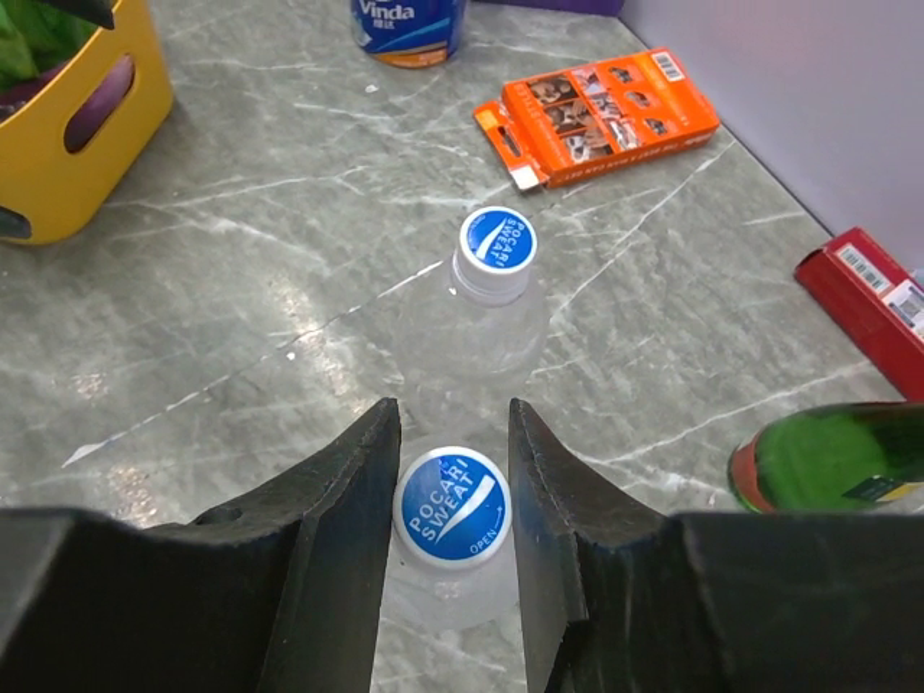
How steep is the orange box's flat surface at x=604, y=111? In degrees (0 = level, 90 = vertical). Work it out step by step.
Normal (right, down, forward): [0.11, -0.37, -0.92]
Up: [0.11, -0.37, -0.92]
Result: 0°.
